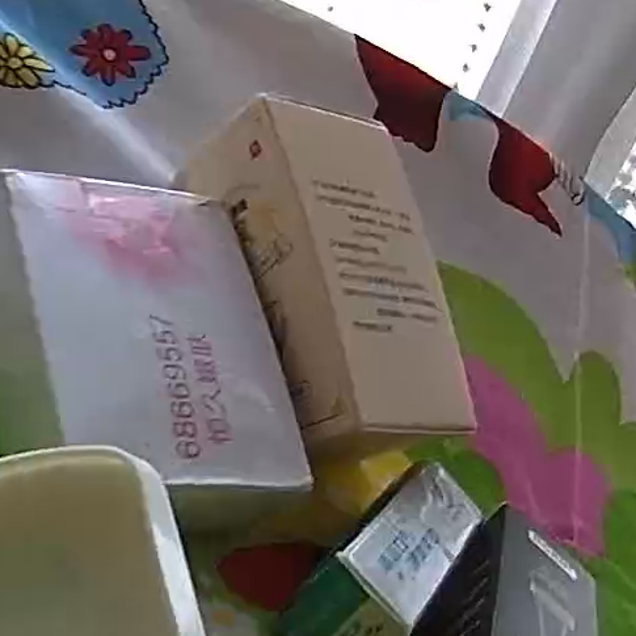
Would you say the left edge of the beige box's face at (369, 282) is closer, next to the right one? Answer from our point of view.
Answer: Yep.
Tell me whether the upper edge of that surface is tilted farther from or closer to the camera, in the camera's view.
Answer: Farther.
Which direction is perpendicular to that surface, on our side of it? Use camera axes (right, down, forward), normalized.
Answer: [0.62, -0.34, -0.71]
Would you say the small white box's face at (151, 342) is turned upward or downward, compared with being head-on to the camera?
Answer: Up.
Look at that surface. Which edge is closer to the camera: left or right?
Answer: Left.
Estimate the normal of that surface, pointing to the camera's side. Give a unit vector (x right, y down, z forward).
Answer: [0.61, -0.50, -0.62]
